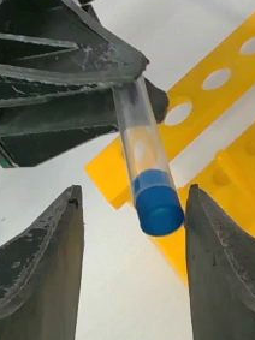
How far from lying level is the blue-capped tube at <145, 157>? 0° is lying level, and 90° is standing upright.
6 degrees
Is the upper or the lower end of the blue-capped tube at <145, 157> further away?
The upper end
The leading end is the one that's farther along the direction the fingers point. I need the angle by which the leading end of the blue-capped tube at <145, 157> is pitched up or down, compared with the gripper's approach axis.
Down by 13 degrees
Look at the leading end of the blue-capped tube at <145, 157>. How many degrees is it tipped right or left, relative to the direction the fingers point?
Left by 8 degrees
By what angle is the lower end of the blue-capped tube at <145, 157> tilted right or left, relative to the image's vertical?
Right by 13 degrees
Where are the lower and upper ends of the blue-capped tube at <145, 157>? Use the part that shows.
<163, 235> and <127, 81>
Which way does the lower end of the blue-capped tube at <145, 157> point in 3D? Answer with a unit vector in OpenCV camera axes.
(0.12, 0.65, -0.75)
